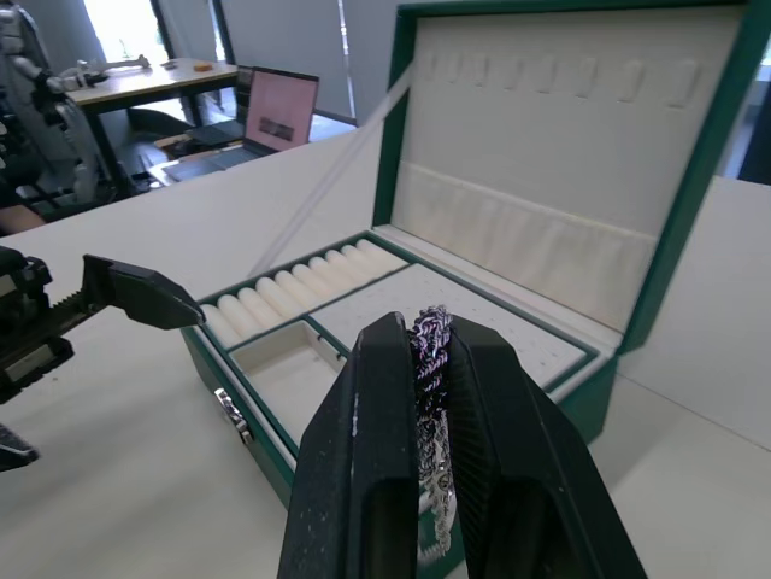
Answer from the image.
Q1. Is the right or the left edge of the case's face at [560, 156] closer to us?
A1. right

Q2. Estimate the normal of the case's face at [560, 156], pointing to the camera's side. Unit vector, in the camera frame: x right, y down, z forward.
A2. [-0.79, 0.12, -0.60]

